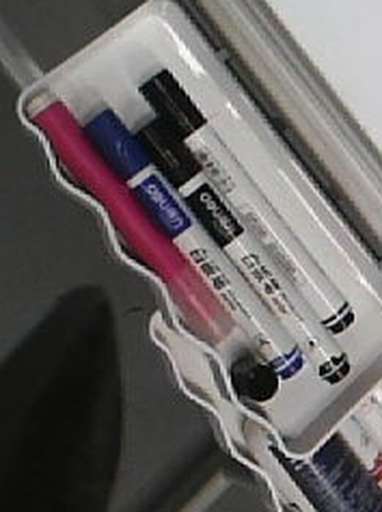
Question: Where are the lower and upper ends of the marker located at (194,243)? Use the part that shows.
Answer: (297,372) and (93,117)

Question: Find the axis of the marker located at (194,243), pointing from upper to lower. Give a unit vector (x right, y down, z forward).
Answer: (0.63, 0.77, 0.14)

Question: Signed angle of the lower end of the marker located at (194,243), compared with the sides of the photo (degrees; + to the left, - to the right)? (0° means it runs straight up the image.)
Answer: -39

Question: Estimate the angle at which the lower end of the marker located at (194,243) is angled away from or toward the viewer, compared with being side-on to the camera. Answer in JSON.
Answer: {"direction": "away", "degrees": 8}

